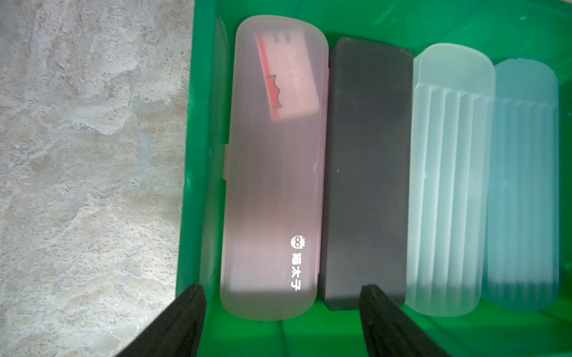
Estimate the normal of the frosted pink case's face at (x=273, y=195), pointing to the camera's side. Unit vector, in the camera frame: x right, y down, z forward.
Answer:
[0.13, -0.04, -0.99]
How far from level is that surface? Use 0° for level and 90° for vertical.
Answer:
1°
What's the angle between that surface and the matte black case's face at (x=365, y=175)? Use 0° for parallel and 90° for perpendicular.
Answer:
1°
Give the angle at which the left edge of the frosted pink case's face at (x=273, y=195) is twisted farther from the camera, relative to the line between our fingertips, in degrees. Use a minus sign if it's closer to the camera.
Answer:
-7
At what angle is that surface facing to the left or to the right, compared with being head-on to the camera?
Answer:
4° right
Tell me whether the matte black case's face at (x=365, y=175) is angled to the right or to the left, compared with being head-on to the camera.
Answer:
Right
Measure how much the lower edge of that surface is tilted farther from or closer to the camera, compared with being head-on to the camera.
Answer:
3° closer
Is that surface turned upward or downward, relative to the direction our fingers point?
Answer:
Up
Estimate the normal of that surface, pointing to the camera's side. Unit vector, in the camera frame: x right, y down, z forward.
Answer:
[0.15, -0.03, -0.99]
